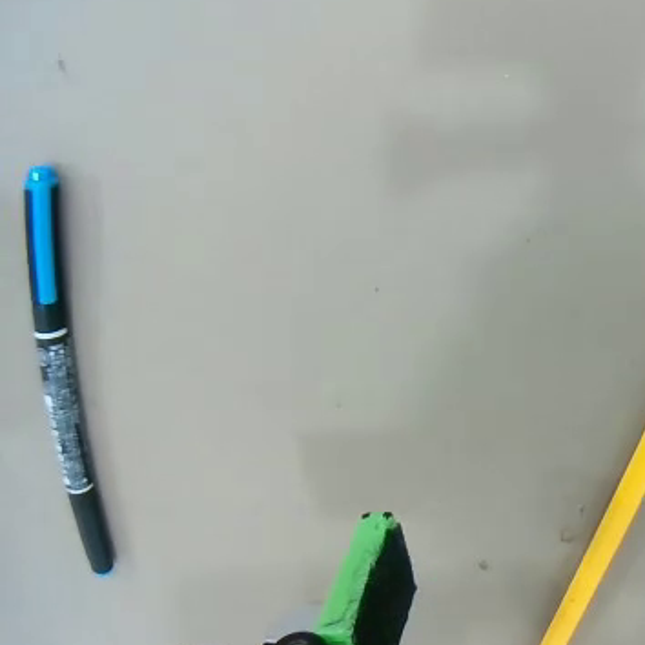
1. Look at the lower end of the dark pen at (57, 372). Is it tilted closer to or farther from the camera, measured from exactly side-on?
farther
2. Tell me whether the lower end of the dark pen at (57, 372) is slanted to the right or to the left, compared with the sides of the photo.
right
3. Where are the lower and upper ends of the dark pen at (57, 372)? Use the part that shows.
(105, 572) and (41, 166)
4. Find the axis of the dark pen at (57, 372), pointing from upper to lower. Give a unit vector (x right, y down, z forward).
x=-0.02, y=0.93, z=0.36
